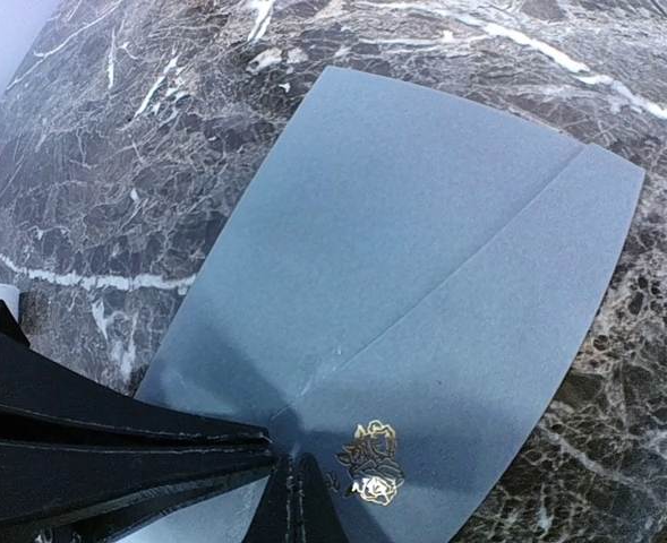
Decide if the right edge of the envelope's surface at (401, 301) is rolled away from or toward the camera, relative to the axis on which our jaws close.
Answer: Toward the camera.
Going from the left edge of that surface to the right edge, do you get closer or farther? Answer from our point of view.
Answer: Closer.
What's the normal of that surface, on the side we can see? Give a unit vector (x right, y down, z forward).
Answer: [-0.37, -0.24, -0.90]
